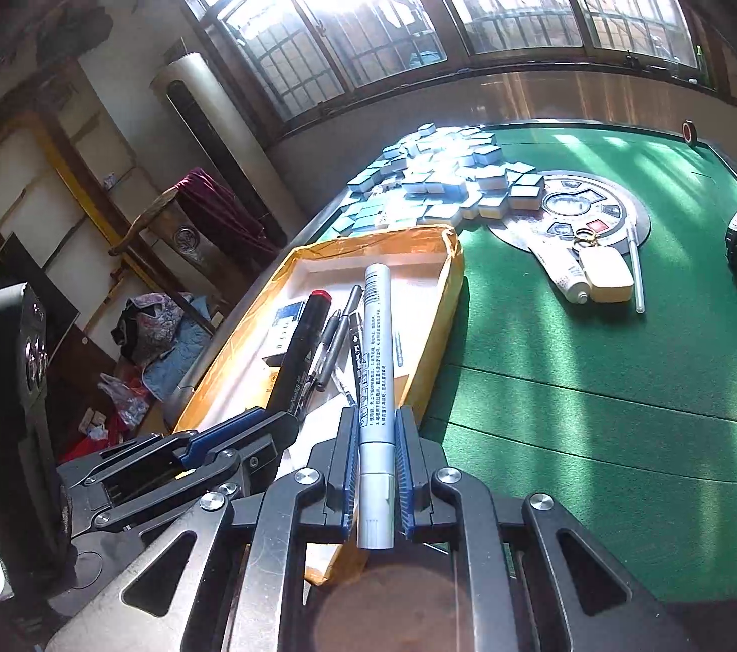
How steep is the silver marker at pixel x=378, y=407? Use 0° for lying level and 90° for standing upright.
6 degrees

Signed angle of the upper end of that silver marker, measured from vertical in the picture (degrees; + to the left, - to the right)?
0

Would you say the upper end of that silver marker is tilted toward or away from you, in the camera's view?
away

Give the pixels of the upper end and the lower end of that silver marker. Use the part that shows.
x=378, y=263 and x=376, y=550

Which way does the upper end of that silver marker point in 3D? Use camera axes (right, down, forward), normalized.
[0.02, -0.80, 0.61]

